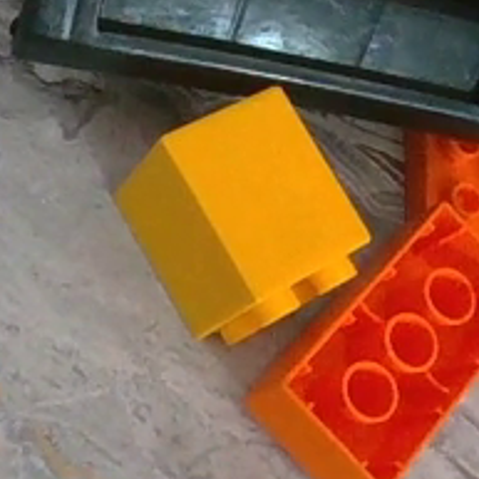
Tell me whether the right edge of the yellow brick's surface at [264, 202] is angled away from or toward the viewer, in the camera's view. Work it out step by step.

Normal (right, down, forward): [0.41, -0.33, -0.85]
Result: away

